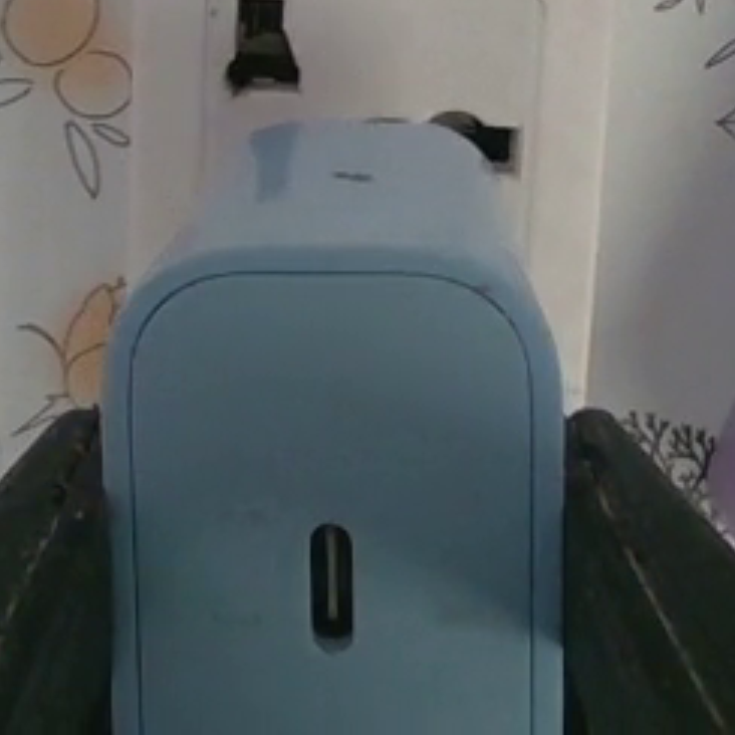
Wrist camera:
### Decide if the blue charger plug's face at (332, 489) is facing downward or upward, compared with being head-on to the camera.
Down.

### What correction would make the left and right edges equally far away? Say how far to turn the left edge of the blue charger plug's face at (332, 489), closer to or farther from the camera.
0°.

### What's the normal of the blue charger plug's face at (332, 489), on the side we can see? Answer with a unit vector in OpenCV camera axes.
(0.03, 0.37, -0.93)

